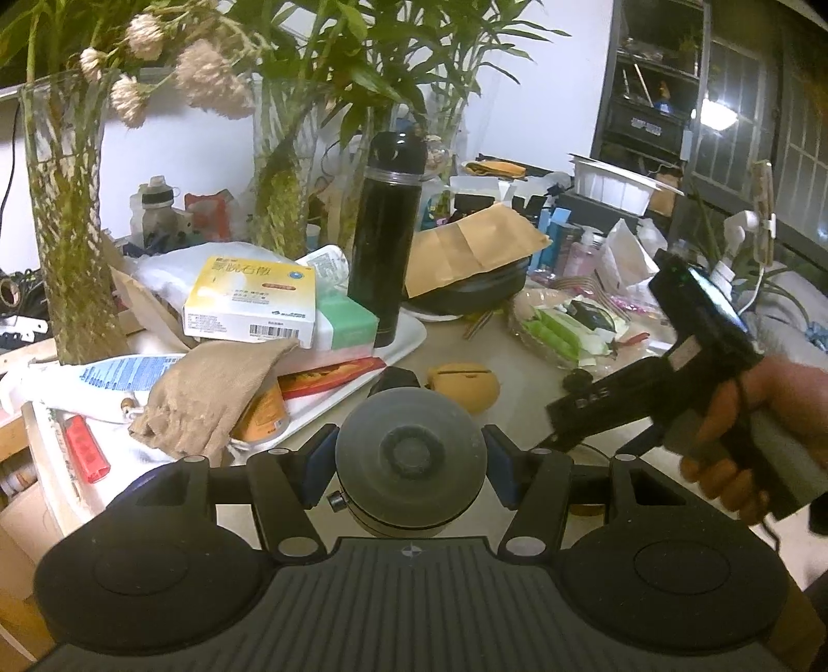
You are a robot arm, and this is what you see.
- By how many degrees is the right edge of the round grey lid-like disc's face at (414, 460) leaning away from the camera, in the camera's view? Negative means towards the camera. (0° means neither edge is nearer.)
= 3
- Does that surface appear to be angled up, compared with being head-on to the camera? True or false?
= True
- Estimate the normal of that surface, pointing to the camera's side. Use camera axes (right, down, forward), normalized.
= x=0.04, y=-0.52, z=-0.85
